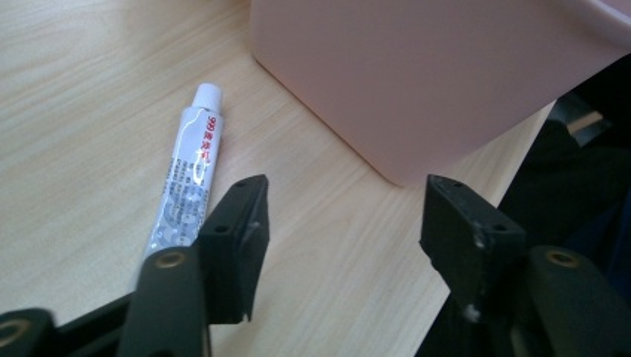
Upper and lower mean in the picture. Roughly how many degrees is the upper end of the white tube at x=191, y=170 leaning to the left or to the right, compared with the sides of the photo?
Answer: right by 13 deg
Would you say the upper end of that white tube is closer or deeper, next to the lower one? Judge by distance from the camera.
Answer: deeper
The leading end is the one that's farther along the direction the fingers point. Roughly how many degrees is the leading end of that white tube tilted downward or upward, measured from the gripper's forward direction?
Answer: up by 54 deg
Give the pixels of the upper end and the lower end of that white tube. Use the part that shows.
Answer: x=211, y=84 and x=170, y=260
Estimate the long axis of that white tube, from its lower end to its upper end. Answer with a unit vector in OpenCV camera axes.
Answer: (0.10, -0.94, 0.32)
